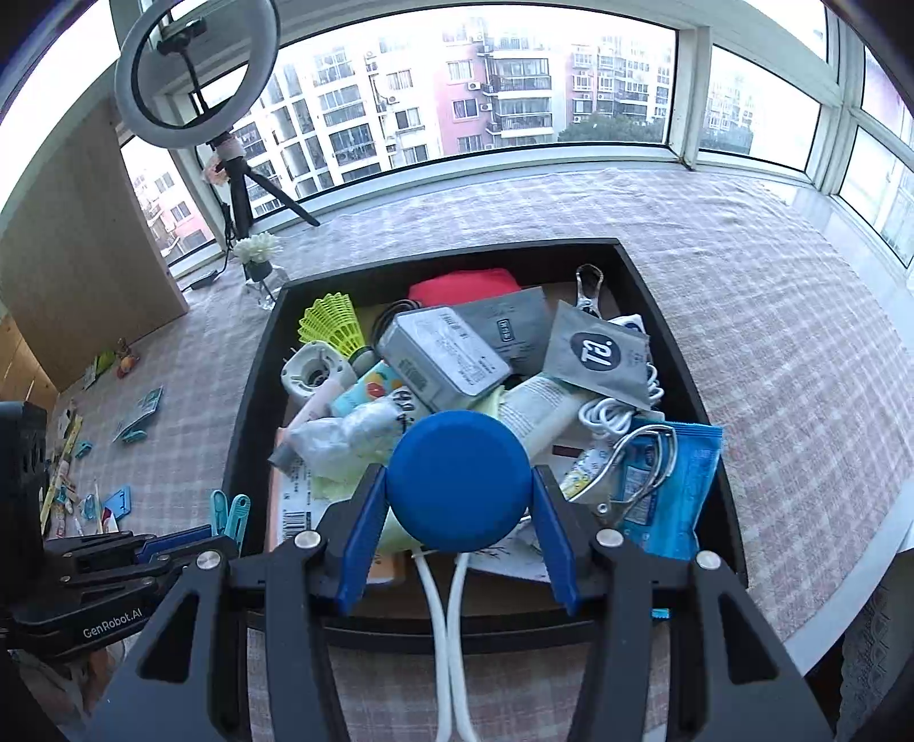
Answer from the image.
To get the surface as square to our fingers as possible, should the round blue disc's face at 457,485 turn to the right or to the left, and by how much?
Turn it right by 2 degrees.
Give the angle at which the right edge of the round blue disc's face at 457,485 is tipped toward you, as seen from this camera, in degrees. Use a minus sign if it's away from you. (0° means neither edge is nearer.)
1
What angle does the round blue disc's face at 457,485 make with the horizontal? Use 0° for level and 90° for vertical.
20 degrees.
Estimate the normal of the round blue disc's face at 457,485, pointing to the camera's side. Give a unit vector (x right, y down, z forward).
(-0.03, -0.27, -0.96)
